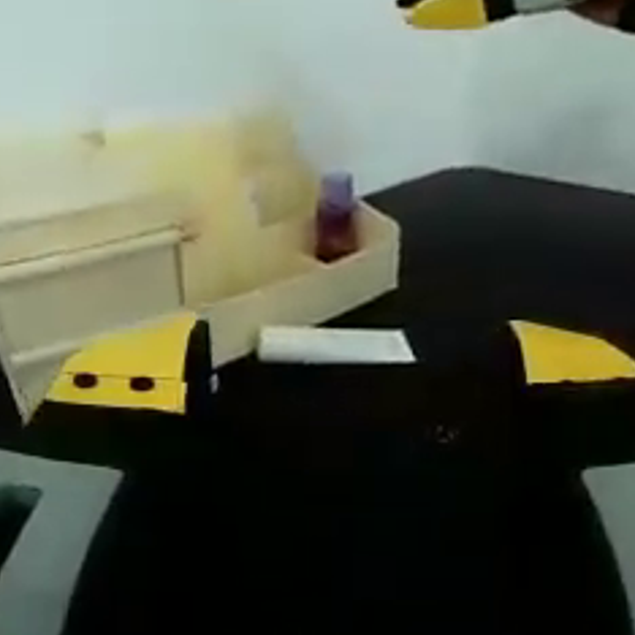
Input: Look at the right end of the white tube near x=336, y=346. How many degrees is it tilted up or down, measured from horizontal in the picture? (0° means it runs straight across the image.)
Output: Down by 1 degree
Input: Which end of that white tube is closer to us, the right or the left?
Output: Left
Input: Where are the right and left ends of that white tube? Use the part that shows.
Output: x=416, y=346 and x=256, y=343
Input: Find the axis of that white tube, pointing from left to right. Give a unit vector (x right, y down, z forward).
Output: [0.97, 0.04, 0.26]
